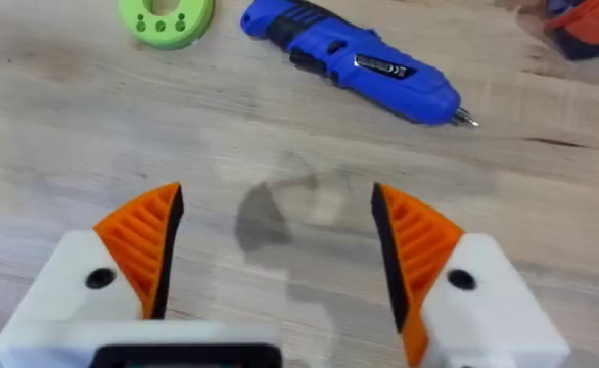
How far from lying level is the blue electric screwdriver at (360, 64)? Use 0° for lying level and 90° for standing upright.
3°
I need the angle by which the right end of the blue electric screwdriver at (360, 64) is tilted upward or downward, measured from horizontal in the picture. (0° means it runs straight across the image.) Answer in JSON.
{"direction": "down", "degrees": 27}
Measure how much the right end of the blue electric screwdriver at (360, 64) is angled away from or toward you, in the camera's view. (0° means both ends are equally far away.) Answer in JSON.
{"direction": "toward", "degrees": 5}
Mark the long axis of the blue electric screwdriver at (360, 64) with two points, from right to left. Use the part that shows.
(478, 123) and (246, 6)
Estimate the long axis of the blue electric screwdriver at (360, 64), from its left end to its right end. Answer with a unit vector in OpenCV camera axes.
x=0.87, y=0.49, z=-0.07
